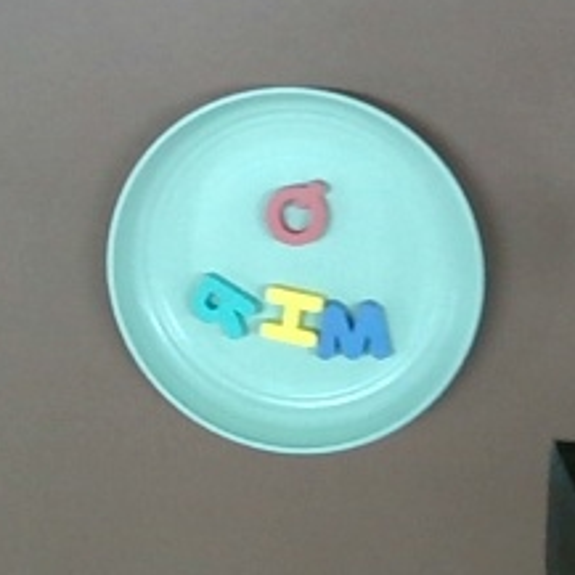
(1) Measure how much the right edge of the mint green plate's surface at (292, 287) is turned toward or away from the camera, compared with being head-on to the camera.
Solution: 10 deg toward.
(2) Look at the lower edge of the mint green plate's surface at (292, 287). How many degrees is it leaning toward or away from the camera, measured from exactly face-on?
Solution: 16 deg away.
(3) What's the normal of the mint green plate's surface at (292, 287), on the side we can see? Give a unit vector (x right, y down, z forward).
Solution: (-0.16, 0.28, -0.95)
